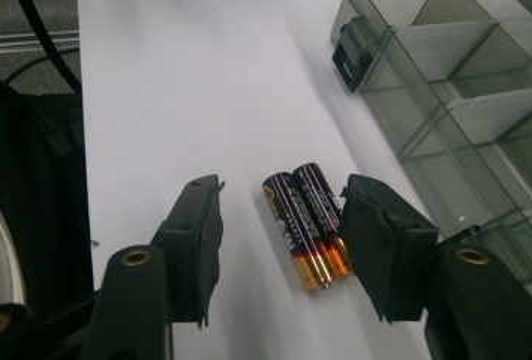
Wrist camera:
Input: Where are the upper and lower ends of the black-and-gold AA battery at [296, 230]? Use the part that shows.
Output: [273, 175] and [321, 289]
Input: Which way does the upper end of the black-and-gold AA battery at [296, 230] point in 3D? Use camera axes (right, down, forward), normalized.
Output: x=-0.34, y=-0.84, z=0.42
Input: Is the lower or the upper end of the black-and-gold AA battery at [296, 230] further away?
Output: upper
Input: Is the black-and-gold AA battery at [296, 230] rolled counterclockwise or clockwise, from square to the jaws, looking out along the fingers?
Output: counterclockwise
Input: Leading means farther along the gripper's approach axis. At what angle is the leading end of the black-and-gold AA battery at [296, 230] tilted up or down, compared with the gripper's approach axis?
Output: 45° up
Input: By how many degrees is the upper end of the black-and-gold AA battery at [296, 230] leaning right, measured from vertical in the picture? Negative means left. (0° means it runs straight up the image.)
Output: -23
